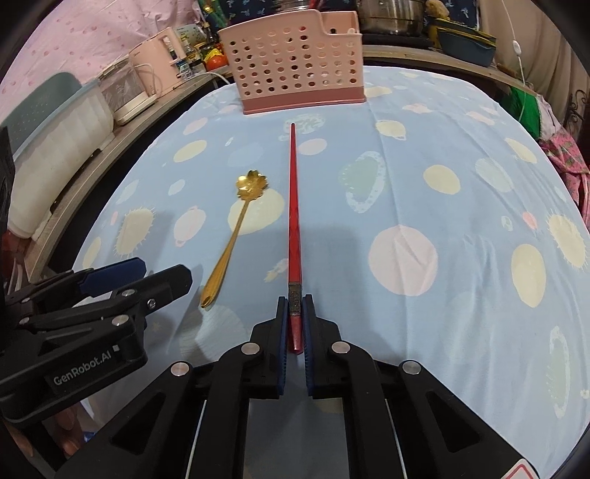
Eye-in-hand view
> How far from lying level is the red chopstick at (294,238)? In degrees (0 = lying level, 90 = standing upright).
2°.
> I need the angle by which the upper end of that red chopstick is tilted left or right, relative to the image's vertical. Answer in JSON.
{"direction": "left", "degrees": 1}
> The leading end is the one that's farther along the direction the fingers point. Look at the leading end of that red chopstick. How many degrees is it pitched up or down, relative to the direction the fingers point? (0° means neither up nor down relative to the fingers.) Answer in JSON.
{"direction": "up", "degrees": 40}
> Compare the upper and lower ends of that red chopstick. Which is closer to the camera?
The lower end.
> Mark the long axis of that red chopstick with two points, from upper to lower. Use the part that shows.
(292,123) and (296,354)
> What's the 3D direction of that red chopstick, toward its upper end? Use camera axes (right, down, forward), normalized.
(-0.01, -0.79, 0.61)
